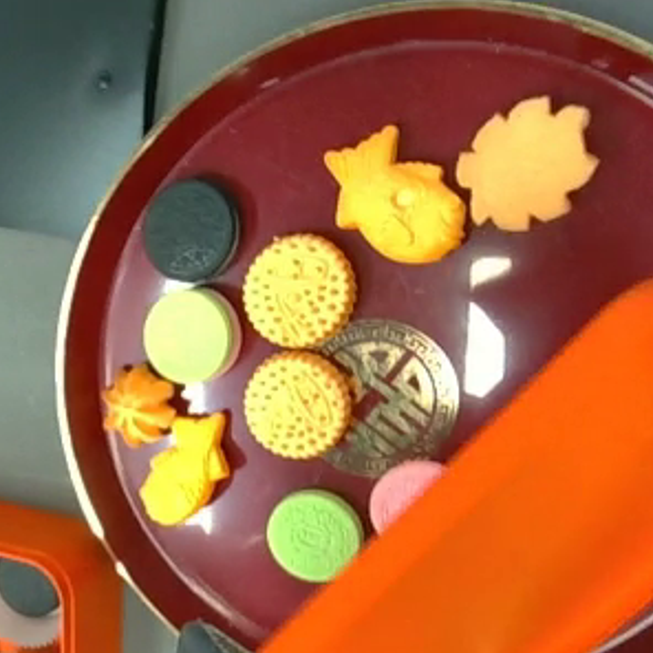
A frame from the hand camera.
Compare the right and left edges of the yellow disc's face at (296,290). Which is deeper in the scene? left
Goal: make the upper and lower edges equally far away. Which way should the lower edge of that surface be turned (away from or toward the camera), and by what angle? turn it 5° toward the camera
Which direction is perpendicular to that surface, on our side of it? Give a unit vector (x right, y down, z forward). [-0.30, 0.12, -0.95]
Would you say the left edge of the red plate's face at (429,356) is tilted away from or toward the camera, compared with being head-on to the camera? away
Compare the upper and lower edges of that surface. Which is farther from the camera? lower
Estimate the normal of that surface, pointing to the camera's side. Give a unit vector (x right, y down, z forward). [-0.29, 0.14, -0.95]
